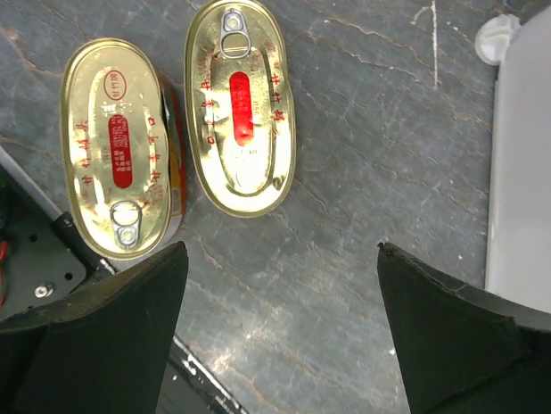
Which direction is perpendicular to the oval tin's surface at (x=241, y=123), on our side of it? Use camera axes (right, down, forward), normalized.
x=-0.02, y=0.02, z=-1.00
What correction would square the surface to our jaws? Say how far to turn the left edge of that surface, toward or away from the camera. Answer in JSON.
{"turn": "none", "degrees": 0}
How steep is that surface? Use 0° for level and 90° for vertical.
2°
